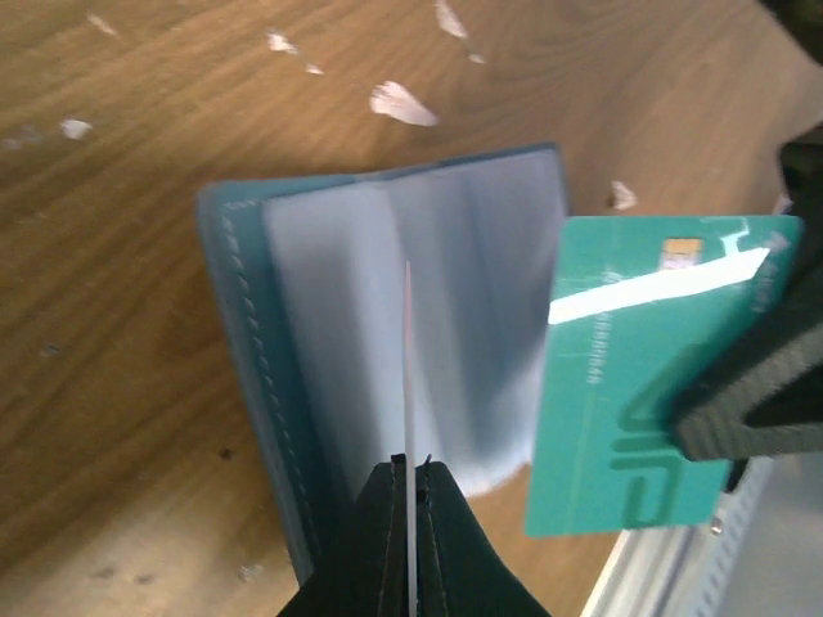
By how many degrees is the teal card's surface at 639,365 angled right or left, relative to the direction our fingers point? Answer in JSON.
{"direction": "right", "degrees": 6}
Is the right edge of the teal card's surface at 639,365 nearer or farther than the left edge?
Farther.
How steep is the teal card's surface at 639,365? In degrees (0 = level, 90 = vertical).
37°.
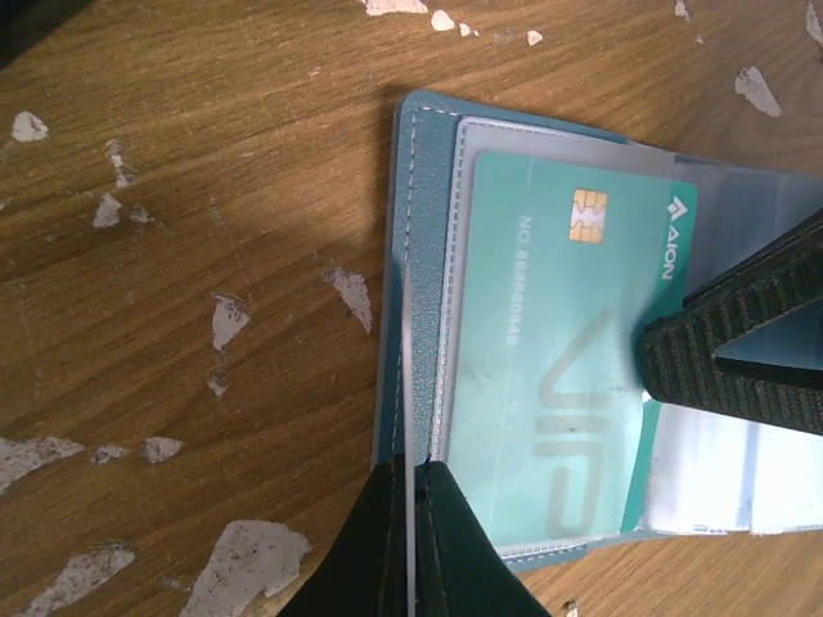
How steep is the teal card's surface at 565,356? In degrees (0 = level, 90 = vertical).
6°.
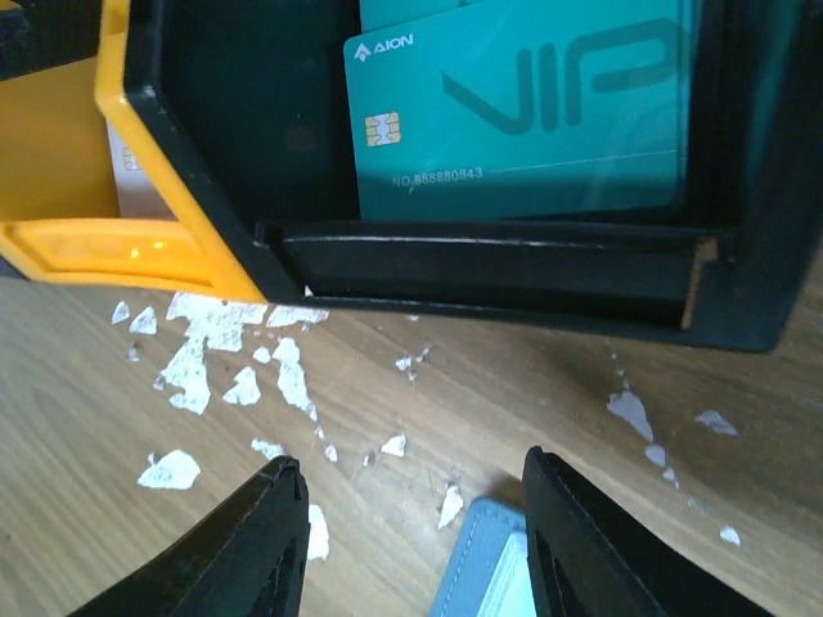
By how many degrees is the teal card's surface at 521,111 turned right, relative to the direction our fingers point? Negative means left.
-27
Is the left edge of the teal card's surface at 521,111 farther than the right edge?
Yes.
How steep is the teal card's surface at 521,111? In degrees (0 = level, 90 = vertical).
10°.
